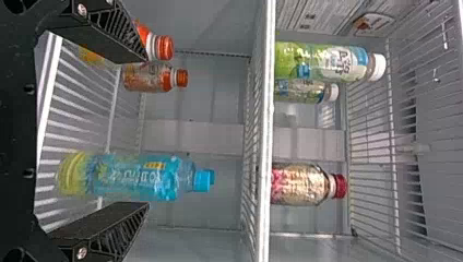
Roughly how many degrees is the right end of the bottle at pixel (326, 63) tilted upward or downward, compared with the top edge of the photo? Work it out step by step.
Ends: right (385, 68); left (273, 58)
Result: Down by 5°
